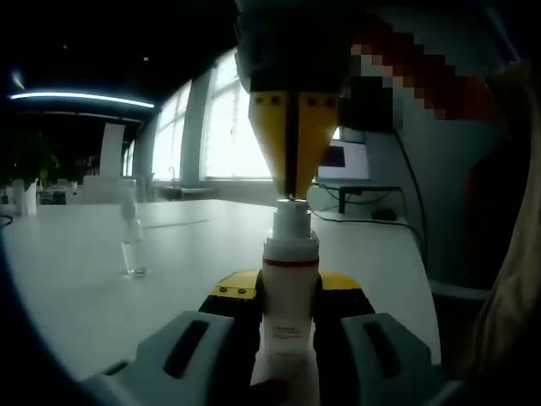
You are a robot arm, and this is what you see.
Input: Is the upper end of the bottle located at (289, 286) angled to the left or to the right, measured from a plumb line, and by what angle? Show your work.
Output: Ends: upper (292, 199); lower (283, 369)
Axis, lower to upper (right, down, forward): x=0.03, y=-1.00, z=-0.06
Up: x=0.01, y=-0.99, z=-0.11
Result: 0°
